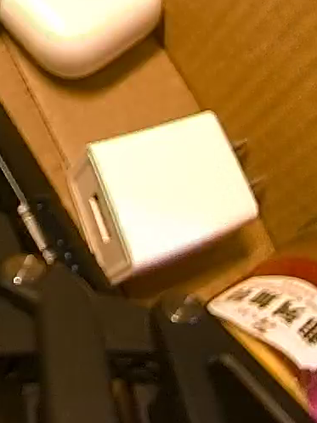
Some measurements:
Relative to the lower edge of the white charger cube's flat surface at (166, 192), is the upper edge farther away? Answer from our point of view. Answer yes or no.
Yes.

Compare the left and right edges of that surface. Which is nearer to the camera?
The left edge.

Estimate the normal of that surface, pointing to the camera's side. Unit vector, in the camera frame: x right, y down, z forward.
(0.44, -0.31, -0.84)

